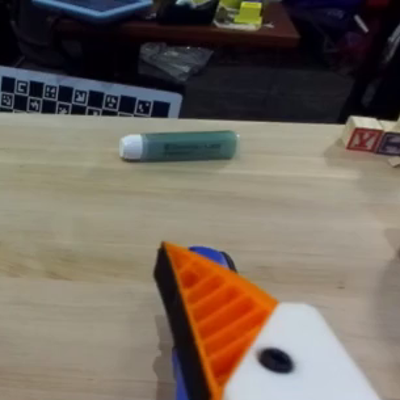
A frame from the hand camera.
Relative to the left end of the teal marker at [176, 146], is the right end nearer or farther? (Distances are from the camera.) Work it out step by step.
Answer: Ends: right [236, 144]; left [119, 148]
Axis, left to right (right, down, forward): x=0.91, y=-0.04, z=0.41
Result: farther
